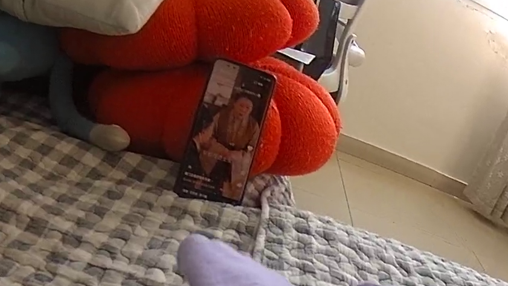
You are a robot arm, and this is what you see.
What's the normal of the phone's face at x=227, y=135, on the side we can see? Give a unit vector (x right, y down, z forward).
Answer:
(0.28, -0.10, -0.96)
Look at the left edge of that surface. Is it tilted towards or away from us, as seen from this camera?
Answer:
Towards us.
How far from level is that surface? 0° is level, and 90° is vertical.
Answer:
62 degrees.
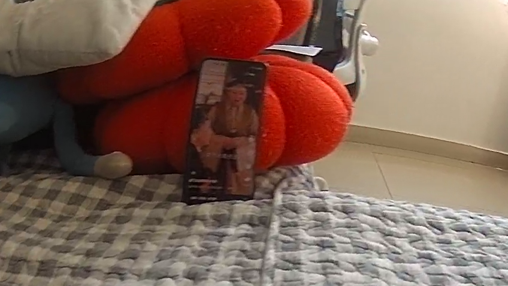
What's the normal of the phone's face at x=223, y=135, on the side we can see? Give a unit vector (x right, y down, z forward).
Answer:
(0.15, -0.20, -0.97)
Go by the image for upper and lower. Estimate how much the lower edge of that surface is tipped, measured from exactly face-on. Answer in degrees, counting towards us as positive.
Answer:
13
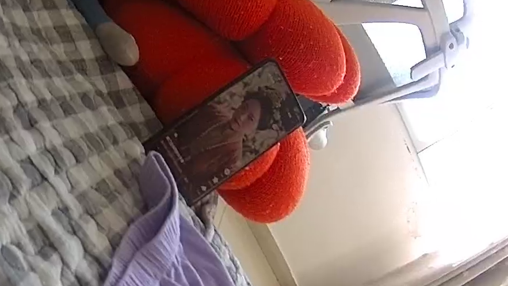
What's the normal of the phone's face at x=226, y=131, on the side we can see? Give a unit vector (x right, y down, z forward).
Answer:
(0.48, 0.13, -0.87)
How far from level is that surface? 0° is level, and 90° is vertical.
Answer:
63 degrees.
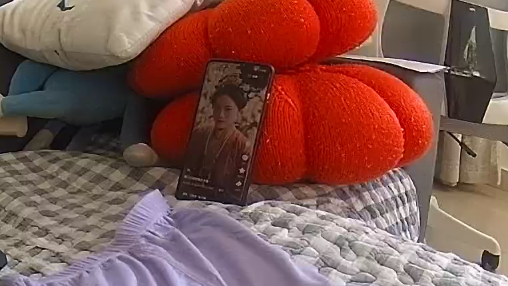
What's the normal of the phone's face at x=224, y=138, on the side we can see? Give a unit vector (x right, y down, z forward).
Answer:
(-0.31, -0.25, -0.92)
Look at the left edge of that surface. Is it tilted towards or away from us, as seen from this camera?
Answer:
Away from us.
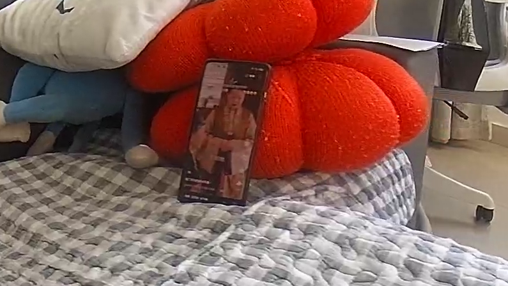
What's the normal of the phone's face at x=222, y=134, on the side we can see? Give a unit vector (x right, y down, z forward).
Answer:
(-0.31, -0.16, -0.94)
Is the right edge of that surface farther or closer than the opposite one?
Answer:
Closer.
